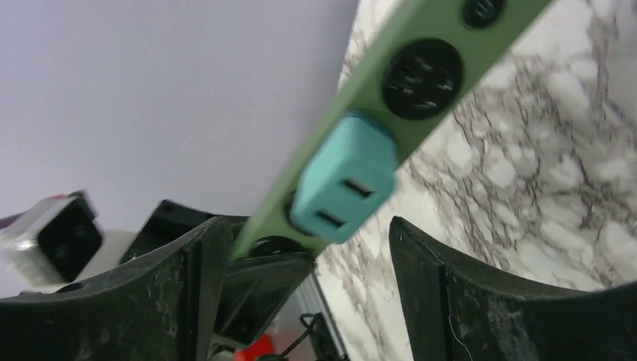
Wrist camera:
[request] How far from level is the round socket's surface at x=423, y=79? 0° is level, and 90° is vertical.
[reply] 70°
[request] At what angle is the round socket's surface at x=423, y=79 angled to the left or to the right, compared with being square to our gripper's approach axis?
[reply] 0°
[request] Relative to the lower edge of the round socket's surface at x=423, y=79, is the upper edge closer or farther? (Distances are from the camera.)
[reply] Closer
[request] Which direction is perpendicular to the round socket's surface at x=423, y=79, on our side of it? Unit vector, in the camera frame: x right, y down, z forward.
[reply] [0.00, 0.56, -0.83]
